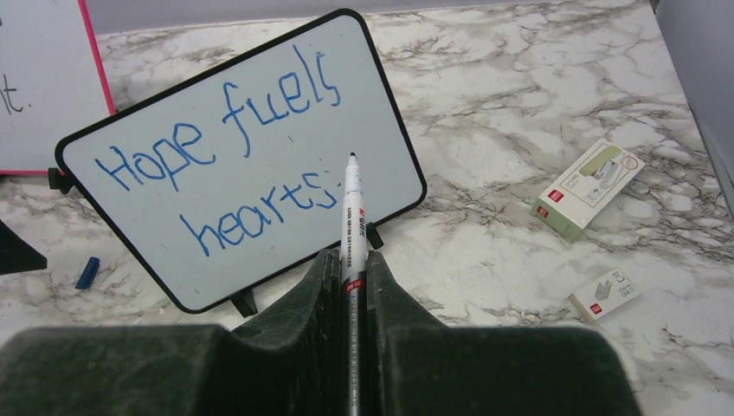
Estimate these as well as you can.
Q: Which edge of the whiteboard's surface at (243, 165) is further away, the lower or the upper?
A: The lower edge
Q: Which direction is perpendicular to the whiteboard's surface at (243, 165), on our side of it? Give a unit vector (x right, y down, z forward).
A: x=0.21, y=0.36, z=-0.91
